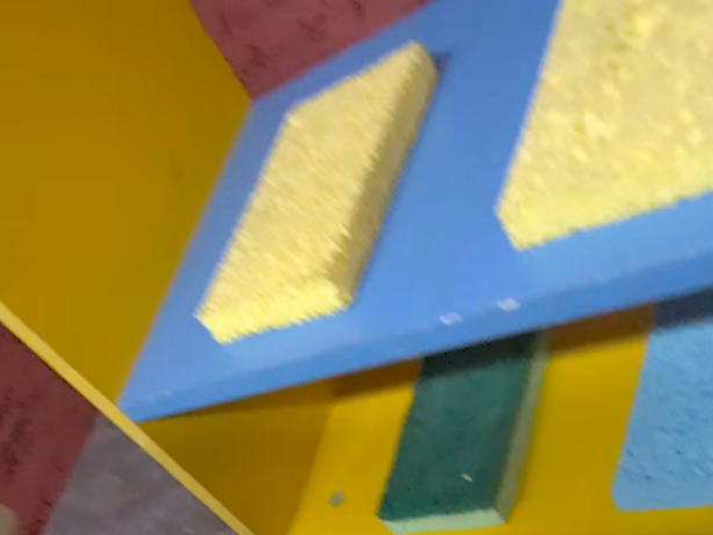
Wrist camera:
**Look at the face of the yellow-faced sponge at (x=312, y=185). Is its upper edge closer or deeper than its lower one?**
deeper

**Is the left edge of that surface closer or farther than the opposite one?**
farther

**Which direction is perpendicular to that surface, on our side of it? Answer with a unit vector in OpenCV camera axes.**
(-0.57, -0.68, -0.47)

